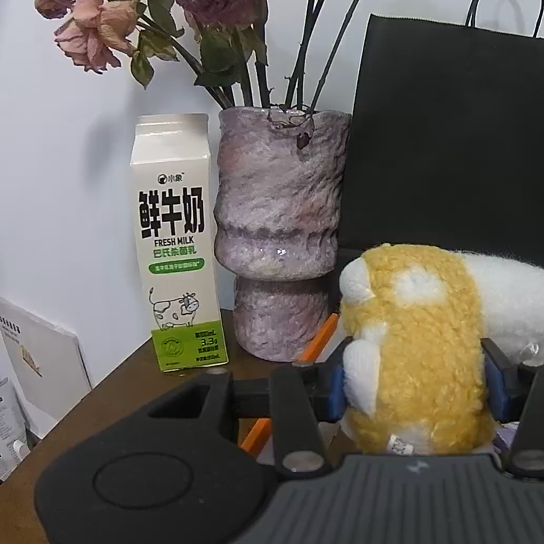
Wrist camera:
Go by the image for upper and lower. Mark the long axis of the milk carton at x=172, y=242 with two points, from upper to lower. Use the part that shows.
x=165, y=114 and x=196, y=369
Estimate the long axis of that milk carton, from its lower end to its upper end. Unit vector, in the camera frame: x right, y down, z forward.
[-0.07, -0.94, -0.34]
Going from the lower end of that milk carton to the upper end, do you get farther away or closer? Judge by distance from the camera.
closer
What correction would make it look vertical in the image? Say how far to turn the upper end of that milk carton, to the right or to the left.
turn it to the right by 7 deg
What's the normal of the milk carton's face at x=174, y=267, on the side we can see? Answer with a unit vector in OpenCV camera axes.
[0.22, 0.34, -0.92]
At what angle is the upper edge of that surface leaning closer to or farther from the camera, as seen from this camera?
closer to the camera by 19 deg
